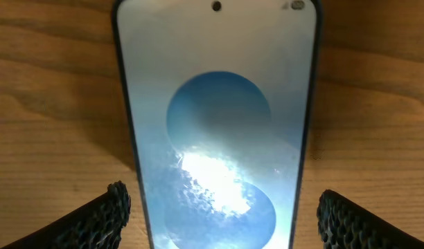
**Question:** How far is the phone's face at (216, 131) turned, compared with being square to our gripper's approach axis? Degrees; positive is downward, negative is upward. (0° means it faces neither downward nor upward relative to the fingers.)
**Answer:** -6

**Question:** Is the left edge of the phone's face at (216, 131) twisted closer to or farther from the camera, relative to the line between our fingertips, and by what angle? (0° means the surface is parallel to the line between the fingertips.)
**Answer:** Closer by 2 degrees.

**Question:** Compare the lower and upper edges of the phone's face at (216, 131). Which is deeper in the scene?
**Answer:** Lower.

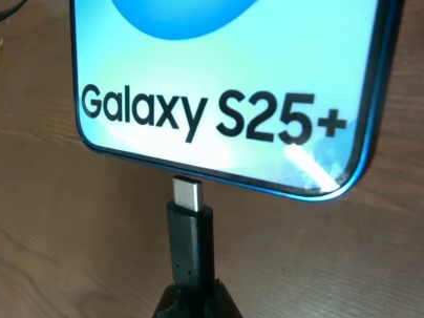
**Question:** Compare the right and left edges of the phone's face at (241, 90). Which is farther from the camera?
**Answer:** Left.

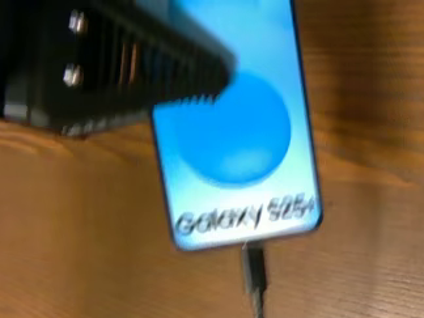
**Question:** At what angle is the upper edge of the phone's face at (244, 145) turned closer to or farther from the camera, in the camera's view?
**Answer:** Farther by 7 degrees.

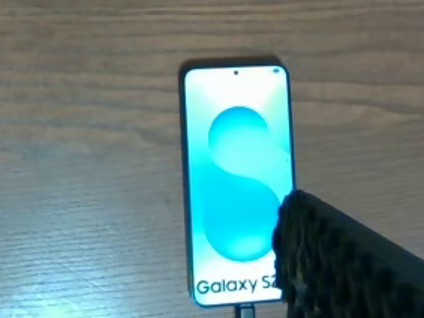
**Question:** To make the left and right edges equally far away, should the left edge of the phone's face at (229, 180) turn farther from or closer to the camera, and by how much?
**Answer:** Turn it farther from the camera by 23 degrees.

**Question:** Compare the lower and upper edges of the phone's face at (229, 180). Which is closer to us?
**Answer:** Upper.

